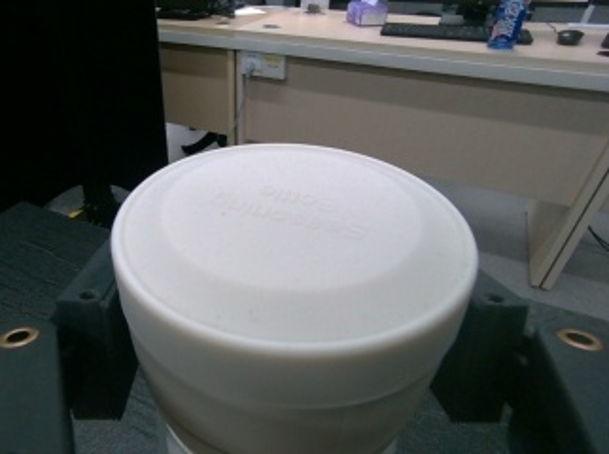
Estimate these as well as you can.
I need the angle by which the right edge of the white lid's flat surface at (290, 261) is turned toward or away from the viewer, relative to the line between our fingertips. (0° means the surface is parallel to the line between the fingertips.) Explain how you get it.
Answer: Normal (right, down, forward): [0.11, -0.78, -0.61]
Line between the fingertips: [0.98, 0.01, 0.18]
Result: Toward by 1°.
